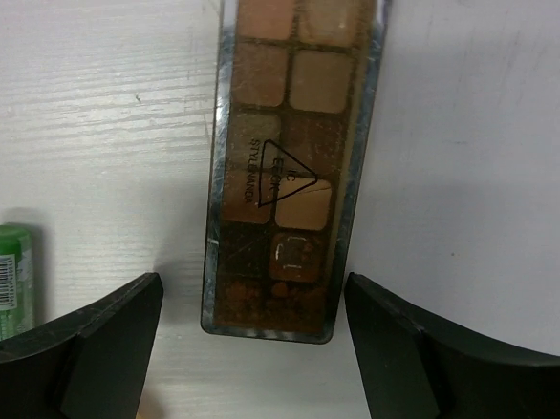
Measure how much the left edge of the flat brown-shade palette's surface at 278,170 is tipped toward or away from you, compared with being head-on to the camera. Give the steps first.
Normal (right, down, forward): (0.07, 0.23, -0.97)
Result: 4° toward
